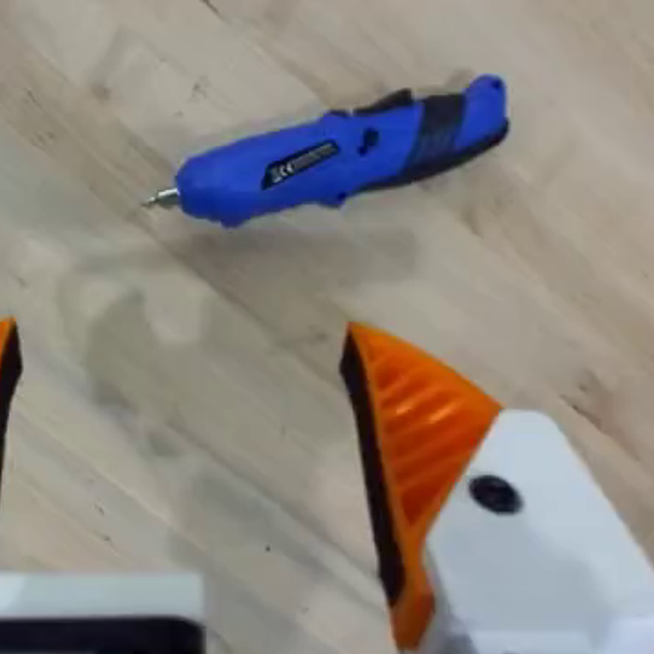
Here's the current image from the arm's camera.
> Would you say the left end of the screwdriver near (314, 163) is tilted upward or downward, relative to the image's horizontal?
Downward
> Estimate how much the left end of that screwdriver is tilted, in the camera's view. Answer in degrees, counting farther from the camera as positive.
-16
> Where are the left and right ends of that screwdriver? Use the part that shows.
(144, 206) and (509, 116)
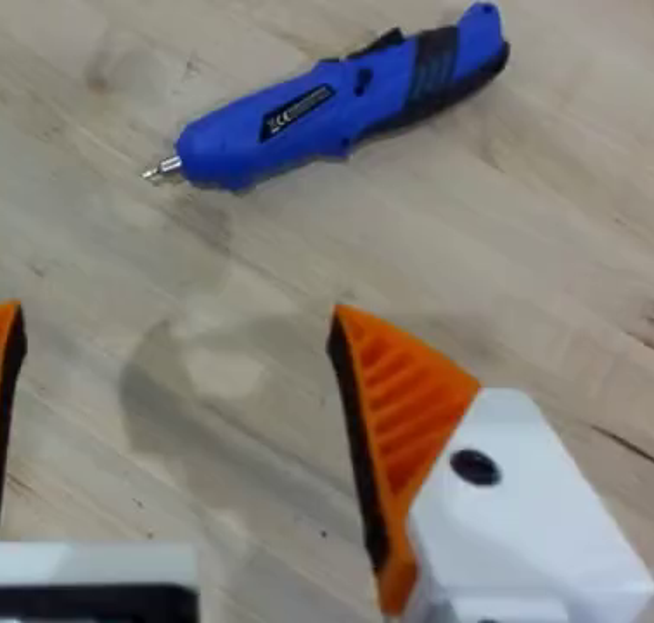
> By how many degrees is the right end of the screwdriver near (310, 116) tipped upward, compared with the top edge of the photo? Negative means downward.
21
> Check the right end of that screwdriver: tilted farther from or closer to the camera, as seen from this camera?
Farther from the camera
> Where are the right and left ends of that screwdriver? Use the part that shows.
(506, 39) and (144, 181)
